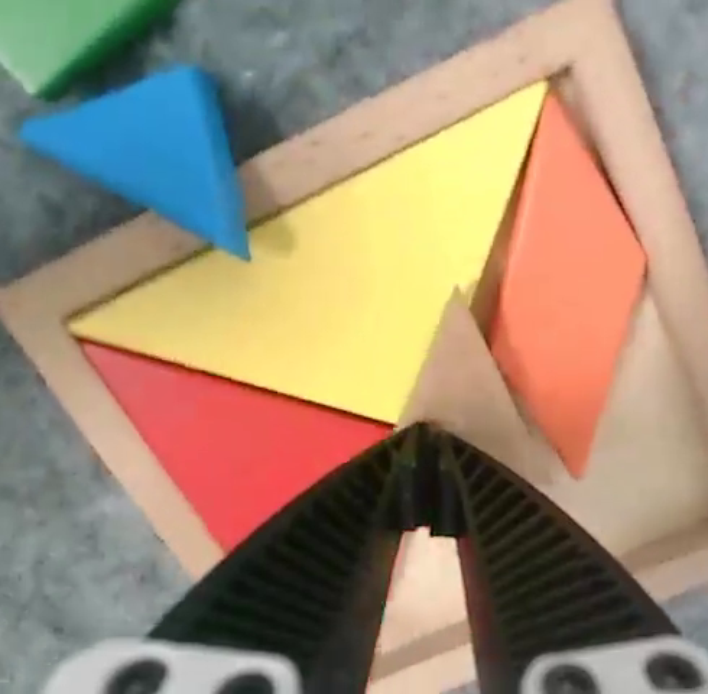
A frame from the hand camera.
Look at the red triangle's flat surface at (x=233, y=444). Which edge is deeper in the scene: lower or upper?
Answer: lower
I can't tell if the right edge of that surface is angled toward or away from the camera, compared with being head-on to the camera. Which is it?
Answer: toward
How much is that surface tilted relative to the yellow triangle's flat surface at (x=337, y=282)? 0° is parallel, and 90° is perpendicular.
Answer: 0°
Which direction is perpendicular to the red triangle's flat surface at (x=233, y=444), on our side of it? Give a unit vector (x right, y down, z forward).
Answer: (-0.12, 0.32, -0.94)
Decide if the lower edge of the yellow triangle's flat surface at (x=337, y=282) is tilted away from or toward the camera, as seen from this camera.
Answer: away
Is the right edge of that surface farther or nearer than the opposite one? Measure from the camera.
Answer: nearer
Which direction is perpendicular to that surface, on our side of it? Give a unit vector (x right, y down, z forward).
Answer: (-0.11, 0.32, -0.94)
